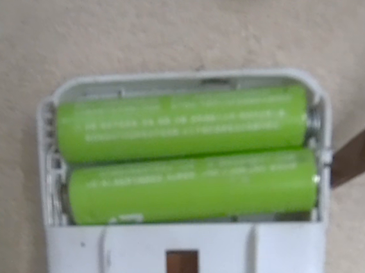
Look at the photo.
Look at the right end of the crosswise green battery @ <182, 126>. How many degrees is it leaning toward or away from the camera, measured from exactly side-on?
4° toward
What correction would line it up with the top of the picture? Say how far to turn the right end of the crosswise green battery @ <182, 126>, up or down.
Turn it 6° down
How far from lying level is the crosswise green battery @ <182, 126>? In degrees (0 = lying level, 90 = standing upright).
0°
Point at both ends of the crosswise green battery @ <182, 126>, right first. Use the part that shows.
<308, 113> and <56, 139>
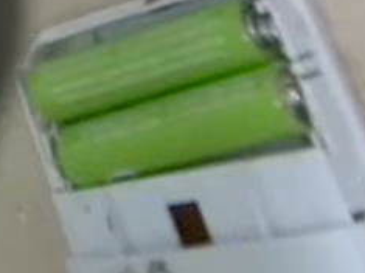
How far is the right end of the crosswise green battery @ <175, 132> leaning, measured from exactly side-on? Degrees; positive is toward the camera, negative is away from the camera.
35
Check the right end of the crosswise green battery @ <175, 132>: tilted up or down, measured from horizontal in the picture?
Up
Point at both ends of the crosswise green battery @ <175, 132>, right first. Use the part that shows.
<302, 102> and <57, 160>
